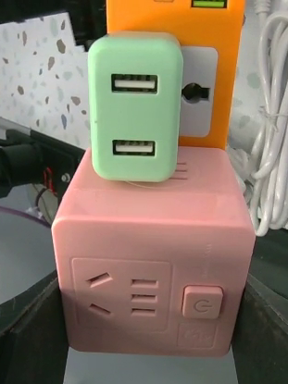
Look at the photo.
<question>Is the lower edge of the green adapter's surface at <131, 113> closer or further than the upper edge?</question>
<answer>further</answer>
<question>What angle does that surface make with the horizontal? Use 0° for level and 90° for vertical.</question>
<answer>45°</answer>
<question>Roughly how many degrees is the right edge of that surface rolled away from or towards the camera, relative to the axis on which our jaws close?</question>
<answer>away by 1°</answer>
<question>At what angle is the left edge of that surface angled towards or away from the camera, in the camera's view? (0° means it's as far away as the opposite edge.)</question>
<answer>away by 2°</answer>
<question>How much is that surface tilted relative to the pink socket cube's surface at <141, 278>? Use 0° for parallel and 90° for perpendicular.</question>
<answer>4°</answer>
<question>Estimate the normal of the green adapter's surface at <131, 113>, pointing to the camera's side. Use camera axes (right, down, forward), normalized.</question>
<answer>x=0.00, y=0.43, z=-0.90</answer>
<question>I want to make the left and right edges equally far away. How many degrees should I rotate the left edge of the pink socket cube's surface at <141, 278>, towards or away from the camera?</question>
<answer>turn it towards the camera by 5°</answer>
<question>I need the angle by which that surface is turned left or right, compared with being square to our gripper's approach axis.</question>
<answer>left by 2°</answer>
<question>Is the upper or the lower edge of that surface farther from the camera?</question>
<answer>lower</answer>
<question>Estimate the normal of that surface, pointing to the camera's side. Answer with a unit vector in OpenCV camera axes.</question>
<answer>x=-0.07, y=0.43, z=-0.90</answer>
